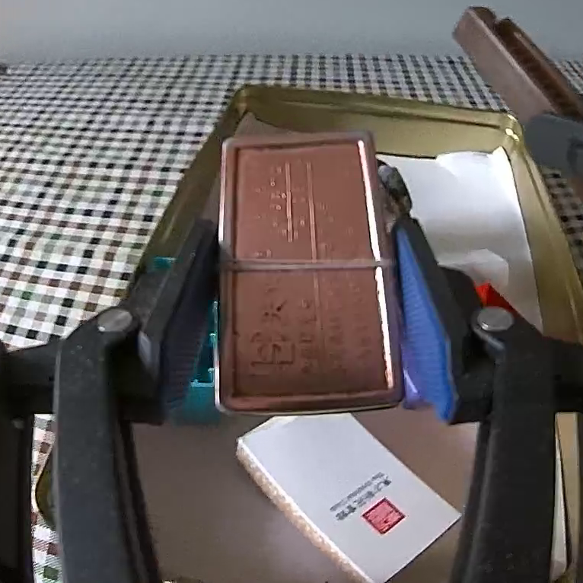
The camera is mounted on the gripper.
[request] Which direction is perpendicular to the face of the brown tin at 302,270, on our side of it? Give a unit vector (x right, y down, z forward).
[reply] (-0.05, -0.25, -0.97)
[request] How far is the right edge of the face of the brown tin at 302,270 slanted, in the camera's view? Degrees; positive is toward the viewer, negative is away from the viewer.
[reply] 2
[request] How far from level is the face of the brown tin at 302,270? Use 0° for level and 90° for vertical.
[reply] 22 deg
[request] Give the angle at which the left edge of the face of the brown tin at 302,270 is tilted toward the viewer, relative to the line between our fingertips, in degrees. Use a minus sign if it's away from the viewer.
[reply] -3
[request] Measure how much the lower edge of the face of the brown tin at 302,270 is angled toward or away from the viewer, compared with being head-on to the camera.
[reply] toward by 17 deg
